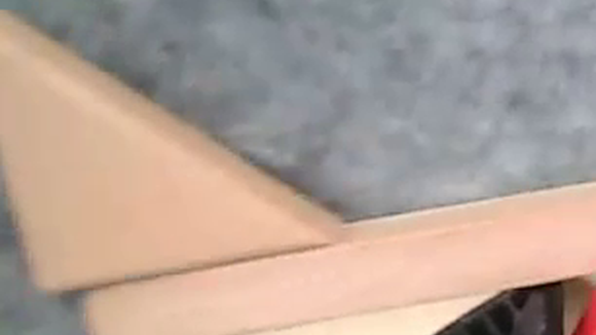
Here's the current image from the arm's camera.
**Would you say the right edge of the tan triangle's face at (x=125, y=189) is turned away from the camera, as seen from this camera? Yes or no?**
No

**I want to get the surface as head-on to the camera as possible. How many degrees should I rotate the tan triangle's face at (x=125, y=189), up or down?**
Turn it 17° up

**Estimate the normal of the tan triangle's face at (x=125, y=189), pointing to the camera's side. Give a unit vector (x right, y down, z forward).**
[-0.22, 0.25, -0.94]

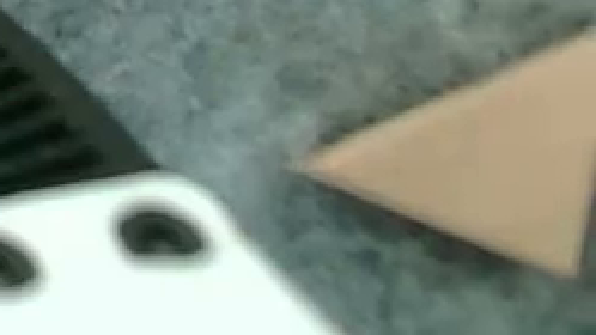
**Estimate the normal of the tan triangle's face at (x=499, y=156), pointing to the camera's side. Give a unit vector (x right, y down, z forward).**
[0.30, 0.18, -0.93]

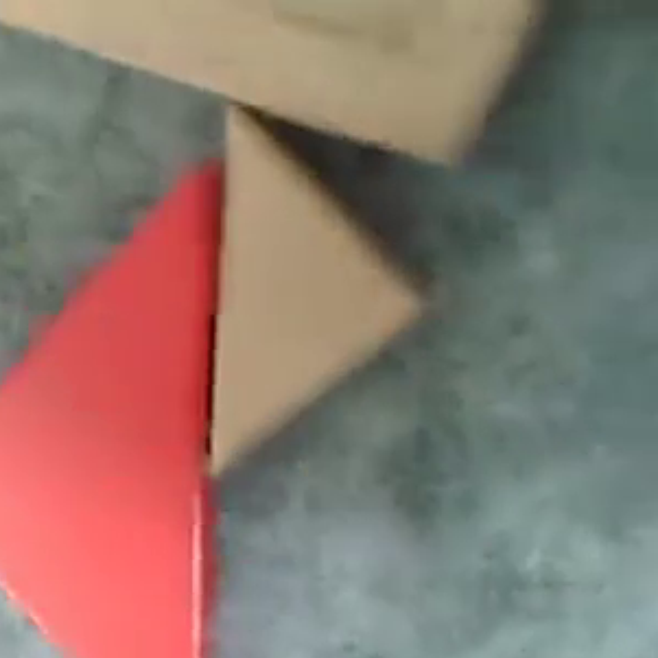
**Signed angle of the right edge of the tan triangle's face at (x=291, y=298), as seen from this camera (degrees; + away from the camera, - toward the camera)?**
-8

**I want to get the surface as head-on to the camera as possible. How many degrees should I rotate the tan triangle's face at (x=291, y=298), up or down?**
Turn it 8° up

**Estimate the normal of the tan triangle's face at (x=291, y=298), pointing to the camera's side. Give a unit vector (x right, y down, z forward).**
[-0.11, 0.17, -0.98]

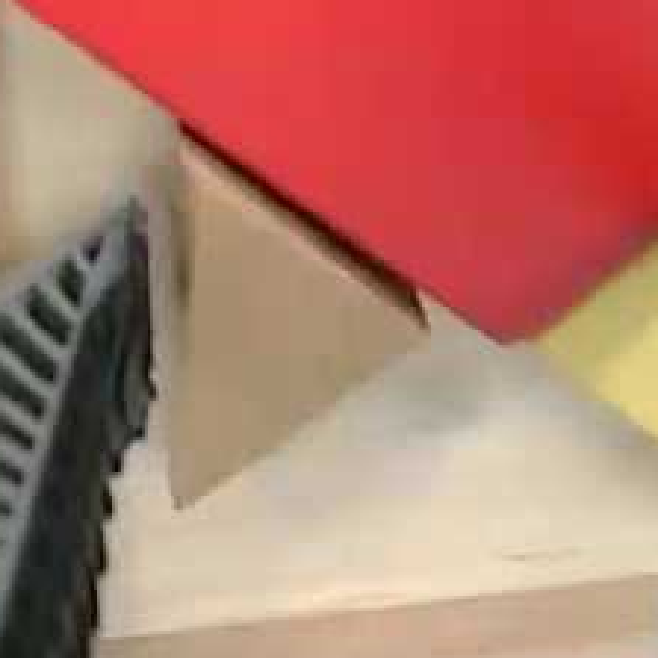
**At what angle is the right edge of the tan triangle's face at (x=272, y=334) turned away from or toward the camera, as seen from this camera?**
7° away

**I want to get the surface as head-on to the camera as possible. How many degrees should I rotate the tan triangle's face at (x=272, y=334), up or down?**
Turn it 39° up

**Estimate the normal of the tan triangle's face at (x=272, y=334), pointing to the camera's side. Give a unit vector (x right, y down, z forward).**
[0.13, 0.63, -0.77]

